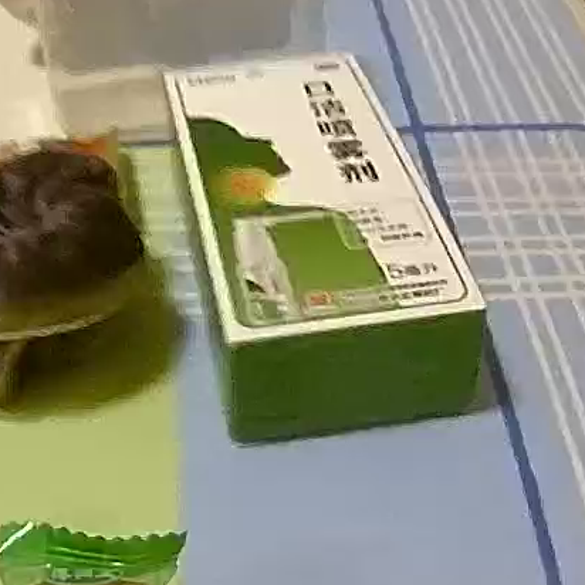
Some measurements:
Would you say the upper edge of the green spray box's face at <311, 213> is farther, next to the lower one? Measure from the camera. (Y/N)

Y

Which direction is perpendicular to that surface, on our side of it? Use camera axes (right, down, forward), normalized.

x=-0.01, y=-0.76, z=-0.65

